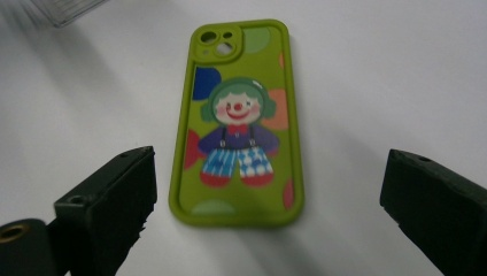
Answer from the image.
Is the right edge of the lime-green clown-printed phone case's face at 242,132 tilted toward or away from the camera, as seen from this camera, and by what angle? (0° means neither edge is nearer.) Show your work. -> Normal (right, down, forward): [-0.12, -0.43, -0.89]
Result: Toward the camera by 8 degrees
